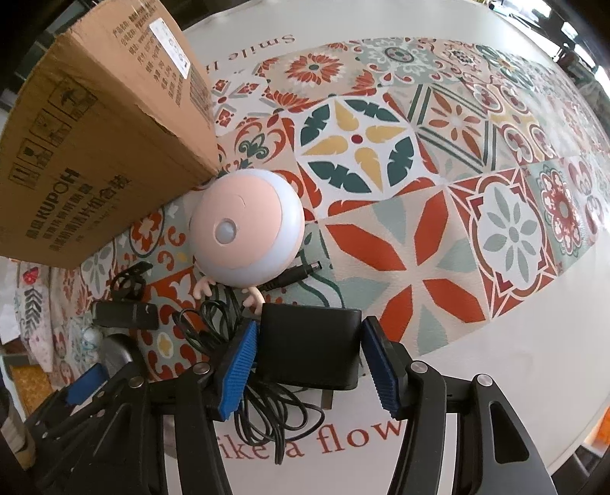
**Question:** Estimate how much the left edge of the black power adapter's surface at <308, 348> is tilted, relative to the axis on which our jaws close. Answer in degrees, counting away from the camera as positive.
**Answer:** 6

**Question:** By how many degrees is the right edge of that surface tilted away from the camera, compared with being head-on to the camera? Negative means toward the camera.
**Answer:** -6

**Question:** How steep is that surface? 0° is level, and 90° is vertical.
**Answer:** 7 degrees

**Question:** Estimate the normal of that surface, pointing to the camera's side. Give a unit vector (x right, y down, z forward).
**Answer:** x=-0.12, y=-0.29, z=-0.95

